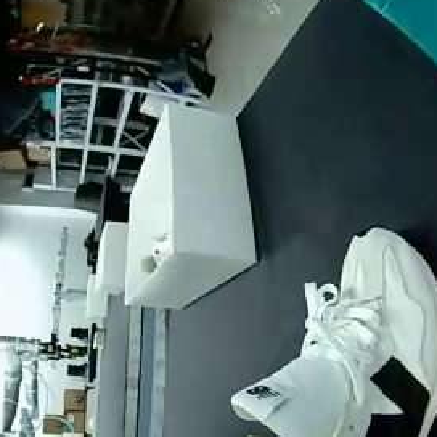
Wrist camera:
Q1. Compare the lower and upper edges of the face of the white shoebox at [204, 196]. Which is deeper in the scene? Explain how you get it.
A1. Normal (right, down, forward): [0.47, -0.43, -0.77]
Result: Upper

